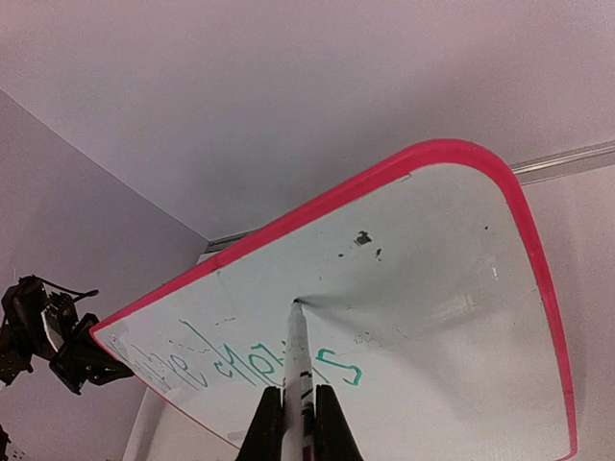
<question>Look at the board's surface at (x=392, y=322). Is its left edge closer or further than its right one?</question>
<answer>Further</answer>
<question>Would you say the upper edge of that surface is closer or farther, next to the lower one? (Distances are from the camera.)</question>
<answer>Closer</answer>
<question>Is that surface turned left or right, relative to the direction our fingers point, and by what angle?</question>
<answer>20° left</answer>
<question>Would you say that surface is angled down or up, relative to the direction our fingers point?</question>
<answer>Down</answer>
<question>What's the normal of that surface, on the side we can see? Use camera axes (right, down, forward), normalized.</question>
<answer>x=-0.32, y=0.58, z=-0.75</answer>
